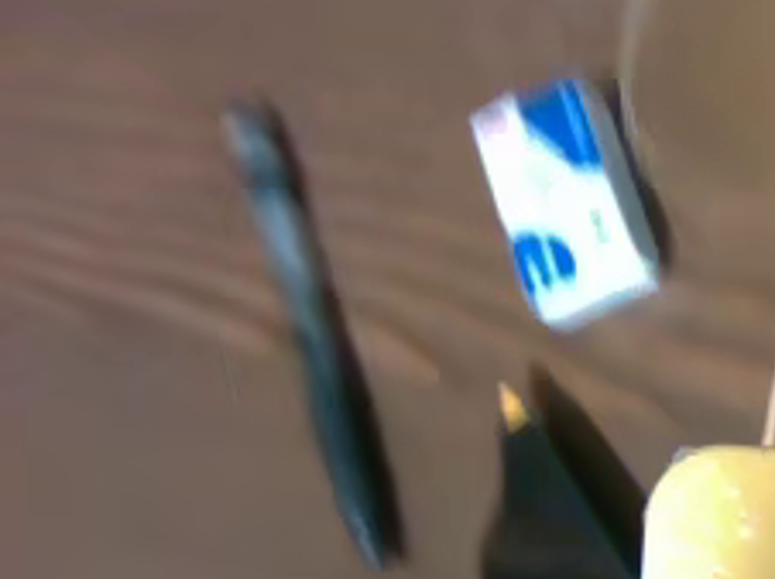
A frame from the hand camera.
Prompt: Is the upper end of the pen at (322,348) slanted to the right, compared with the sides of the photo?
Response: No

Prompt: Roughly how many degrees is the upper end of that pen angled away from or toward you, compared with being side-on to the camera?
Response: Away by 29 degrees

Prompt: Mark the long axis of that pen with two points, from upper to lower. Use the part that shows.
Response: (249,104) and (386,566)

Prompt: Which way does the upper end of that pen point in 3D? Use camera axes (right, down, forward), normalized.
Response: x=-0.18, y=-0.85, z=0.50

